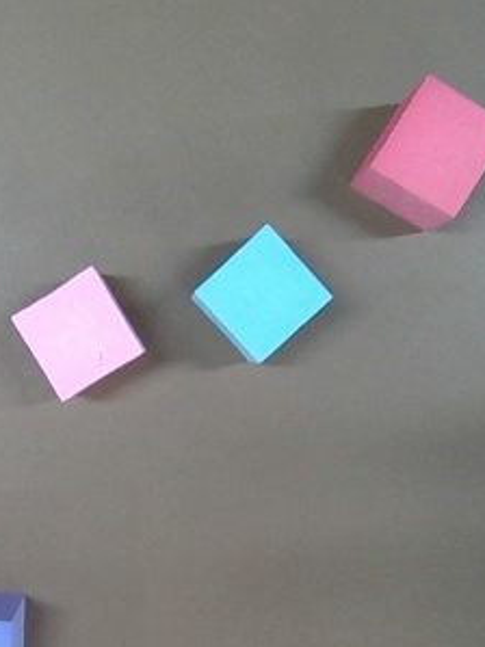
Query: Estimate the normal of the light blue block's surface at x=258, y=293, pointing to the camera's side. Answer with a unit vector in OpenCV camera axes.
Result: [0.09, -0.03, -1.00]
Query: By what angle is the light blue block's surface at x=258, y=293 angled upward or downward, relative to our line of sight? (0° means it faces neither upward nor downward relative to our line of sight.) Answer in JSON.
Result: {"direction": "up", "degrees": 4}
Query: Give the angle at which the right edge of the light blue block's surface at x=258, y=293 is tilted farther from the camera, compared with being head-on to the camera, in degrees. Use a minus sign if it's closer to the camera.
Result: 6
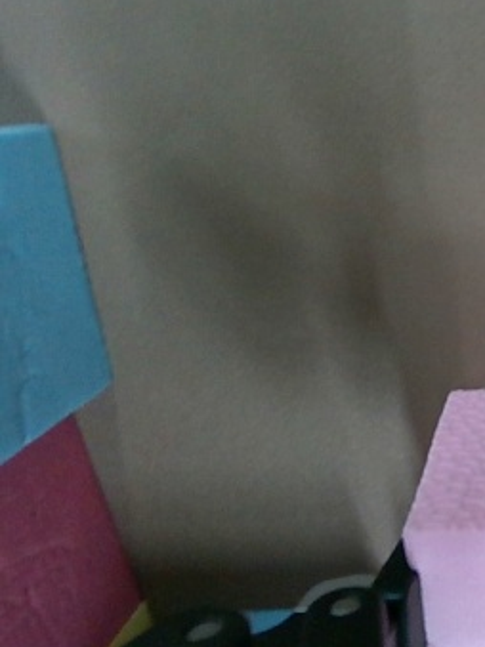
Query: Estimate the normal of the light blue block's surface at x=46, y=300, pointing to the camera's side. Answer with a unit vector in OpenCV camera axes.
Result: [0.91, -0.02, -0.42]
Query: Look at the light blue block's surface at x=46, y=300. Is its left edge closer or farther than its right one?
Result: closer
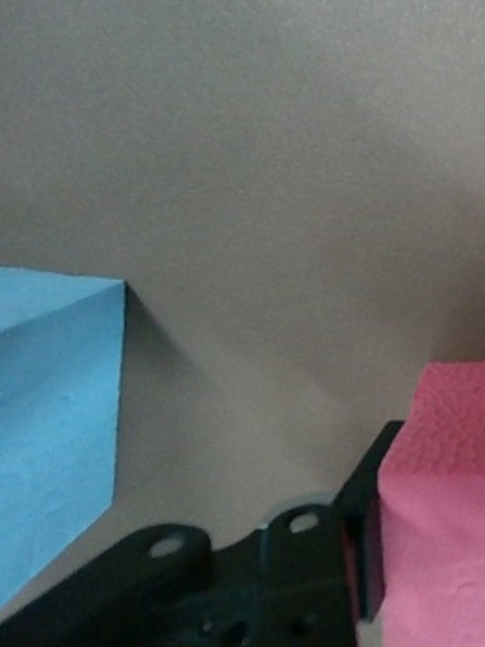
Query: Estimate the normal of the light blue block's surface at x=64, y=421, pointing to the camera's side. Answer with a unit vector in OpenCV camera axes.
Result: [0.93, 0.14, -0.34]
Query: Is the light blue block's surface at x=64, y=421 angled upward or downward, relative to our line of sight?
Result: down
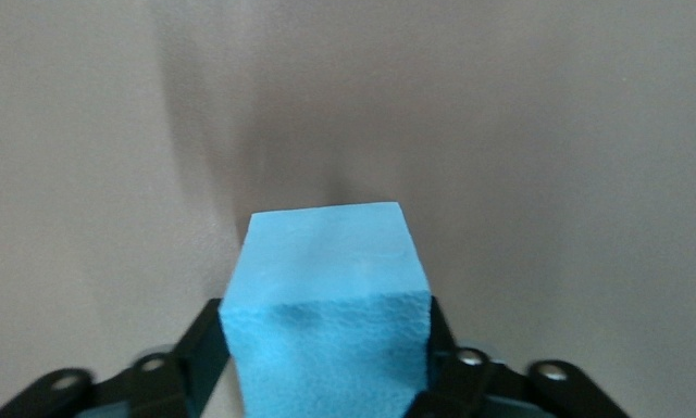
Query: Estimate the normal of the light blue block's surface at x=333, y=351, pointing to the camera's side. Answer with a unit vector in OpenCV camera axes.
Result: [0.06, 0.39, -0.92]
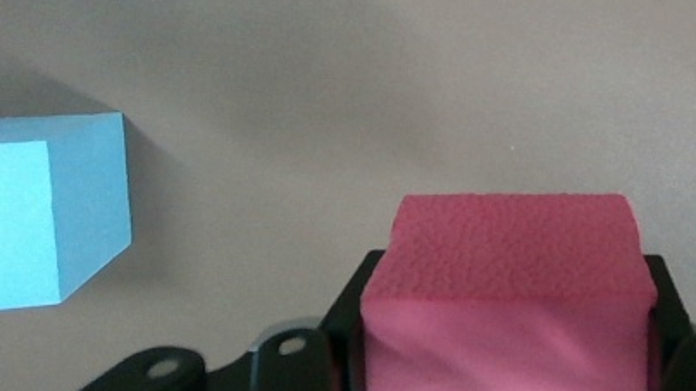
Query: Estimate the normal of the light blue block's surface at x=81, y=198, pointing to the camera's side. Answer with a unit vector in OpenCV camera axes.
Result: [0.99, -0.05, -0.12]
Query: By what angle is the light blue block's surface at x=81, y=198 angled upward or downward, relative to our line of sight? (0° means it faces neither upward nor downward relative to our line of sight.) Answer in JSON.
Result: {"direction": "up", "degrees": 3}
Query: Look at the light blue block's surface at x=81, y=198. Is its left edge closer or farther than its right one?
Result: closer
